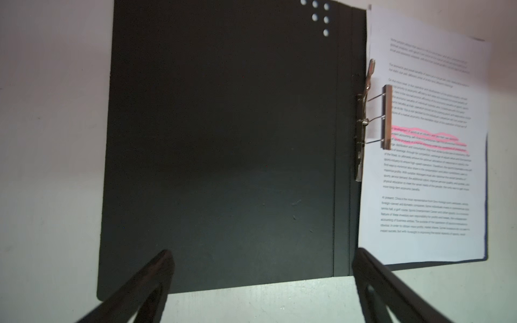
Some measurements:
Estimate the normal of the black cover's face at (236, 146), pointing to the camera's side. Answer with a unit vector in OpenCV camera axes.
(0.21, -0.02, -0.98)
